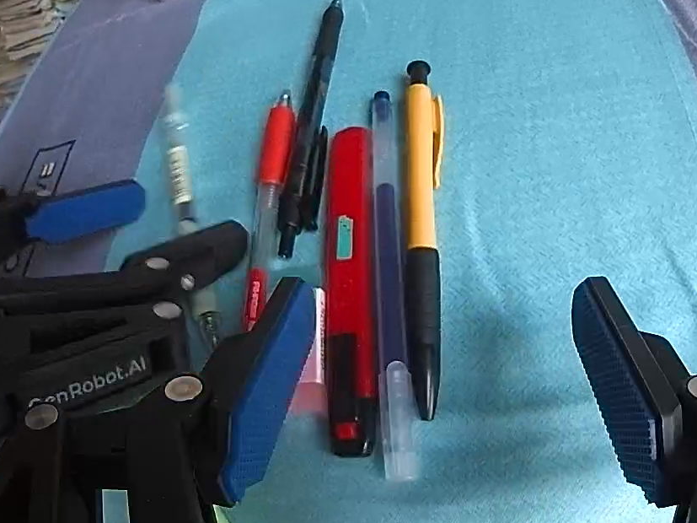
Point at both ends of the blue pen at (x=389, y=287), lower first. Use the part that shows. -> (x=401, y=481) and (x=383, y=91)
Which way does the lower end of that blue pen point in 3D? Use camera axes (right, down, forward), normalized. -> [-0.01, 0.89, -0.46]
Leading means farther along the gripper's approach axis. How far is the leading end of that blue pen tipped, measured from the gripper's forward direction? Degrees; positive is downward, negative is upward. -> -36
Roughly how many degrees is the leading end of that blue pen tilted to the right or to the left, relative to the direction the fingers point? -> left by 7 degrees
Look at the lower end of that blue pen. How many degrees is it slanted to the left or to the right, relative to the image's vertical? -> right by 3 degrees
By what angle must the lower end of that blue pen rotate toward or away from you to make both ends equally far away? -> turn it away from me by 29 degrees
